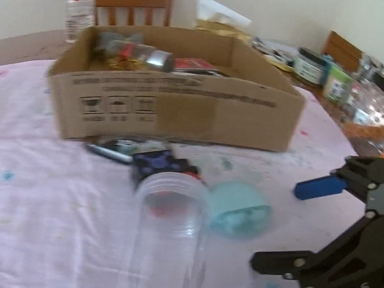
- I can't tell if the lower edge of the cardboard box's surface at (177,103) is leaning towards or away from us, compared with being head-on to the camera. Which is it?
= Away.
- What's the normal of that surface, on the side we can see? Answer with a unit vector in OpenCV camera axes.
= (0.14, 0.61, -0.78)
